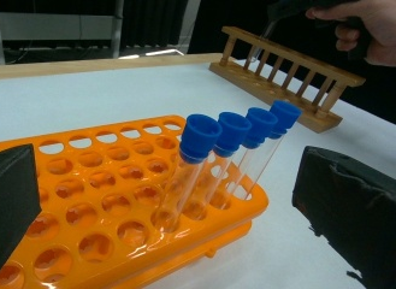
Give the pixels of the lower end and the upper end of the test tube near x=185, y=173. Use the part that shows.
x=161, y=231 and x=208, y=116
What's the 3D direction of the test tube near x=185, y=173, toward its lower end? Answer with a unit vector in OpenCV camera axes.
(-0.31, 0.76, 0.57)
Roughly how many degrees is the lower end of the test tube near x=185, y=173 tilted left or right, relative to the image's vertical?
22° left
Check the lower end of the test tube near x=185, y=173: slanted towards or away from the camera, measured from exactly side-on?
away
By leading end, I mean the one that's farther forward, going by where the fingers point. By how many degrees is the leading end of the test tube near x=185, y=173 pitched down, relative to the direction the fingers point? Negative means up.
68
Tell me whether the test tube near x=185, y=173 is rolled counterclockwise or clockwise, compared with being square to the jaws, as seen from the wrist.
clockwise
